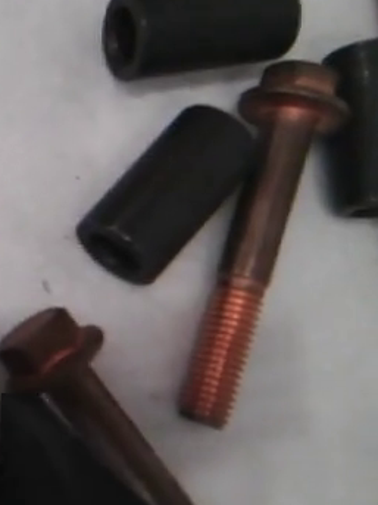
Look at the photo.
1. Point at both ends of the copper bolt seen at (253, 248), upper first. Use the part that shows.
(308, 62) and (201, 422)
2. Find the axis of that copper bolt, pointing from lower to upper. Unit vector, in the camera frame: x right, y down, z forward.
(0.27, -0.95, 0.15)
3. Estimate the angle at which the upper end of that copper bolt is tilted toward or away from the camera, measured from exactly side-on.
11 degrees away
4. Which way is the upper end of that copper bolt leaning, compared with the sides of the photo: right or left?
right
